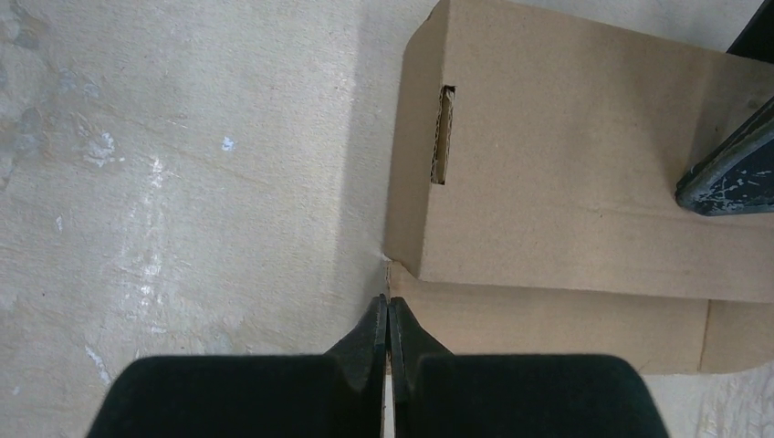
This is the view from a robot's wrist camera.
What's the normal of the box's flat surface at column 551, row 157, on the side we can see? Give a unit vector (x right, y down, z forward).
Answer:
[0.20, 0.05, -0.98]
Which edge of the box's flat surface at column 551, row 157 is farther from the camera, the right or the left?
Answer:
right
